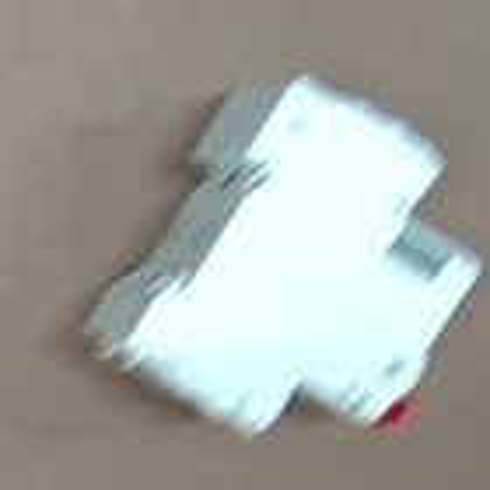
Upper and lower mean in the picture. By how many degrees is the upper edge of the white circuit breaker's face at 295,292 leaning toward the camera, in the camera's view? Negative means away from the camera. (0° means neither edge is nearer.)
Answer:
5
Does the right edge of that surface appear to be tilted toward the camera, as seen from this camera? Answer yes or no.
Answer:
no
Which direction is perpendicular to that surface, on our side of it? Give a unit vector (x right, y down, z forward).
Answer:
x=0.41, y=0.05, z=-0.91
